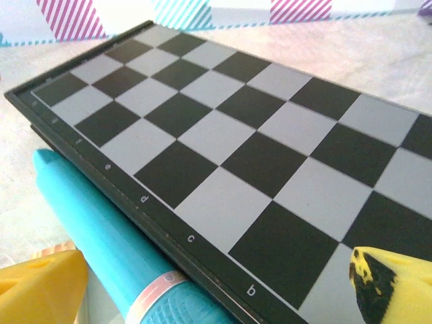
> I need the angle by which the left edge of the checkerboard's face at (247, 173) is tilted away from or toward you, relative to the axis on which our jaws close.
away by 4 degrees
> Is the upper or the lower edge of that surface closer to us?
lower
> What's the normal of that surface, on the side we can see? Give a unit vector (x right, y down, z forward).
[-0.09, -0.63, -0.77]
